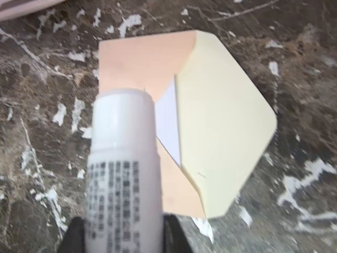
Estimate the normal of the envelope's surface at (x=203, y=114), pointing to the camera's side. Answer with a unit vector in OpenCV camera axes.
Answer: (-0.29, 0.08, -0.95)
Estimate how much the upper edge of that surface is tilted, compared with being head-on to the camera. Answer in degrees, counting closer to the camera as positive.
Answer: 3
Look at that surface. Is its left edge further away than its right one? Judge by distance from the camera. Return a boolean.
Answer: true
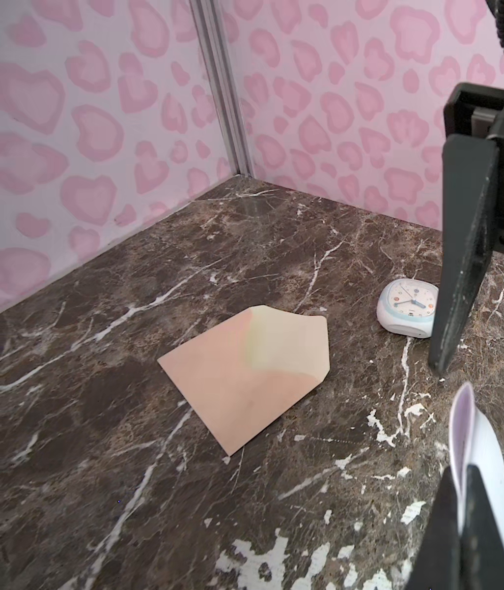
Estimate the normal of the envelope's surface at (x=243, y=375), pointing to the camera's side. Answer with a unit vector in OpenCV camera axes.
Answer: (-0.23, -0.69, -0.68)
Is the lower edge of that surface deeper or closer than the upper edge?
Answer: closer
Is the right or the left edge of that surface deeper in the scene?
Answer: left
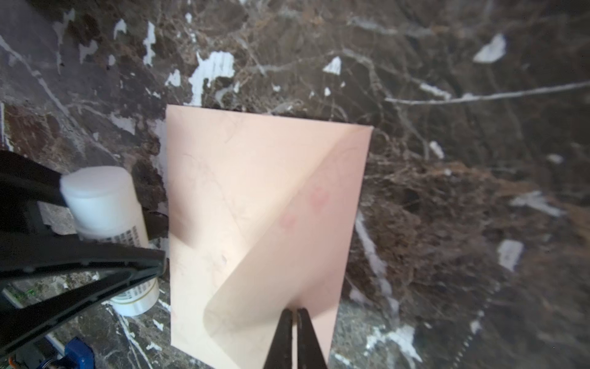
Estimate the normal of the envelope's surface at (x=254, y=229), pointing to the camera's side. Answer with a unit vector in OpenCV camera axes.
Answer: (-0.33, 0.20, -0.92)
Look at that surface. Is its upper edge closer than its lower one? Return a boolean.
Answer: true
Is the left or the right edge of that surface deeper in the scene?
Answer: left
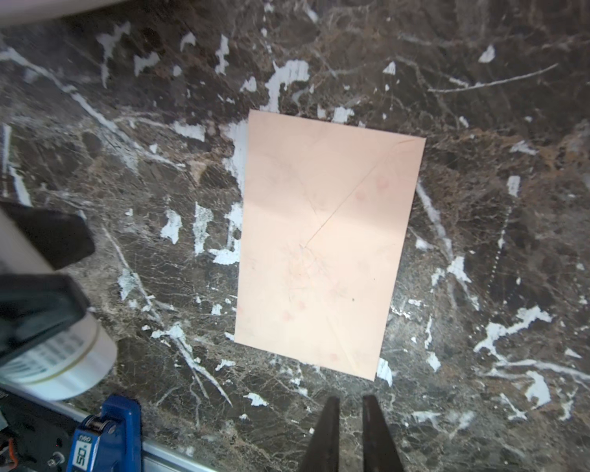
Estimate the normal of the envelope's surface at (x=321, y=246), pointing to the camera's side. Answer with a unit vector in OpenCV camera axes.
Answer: (-0.38, 0.22, -0.90)
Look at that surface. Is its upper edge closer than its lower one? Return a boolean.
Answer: true
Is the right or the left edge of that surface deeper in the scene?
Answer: left
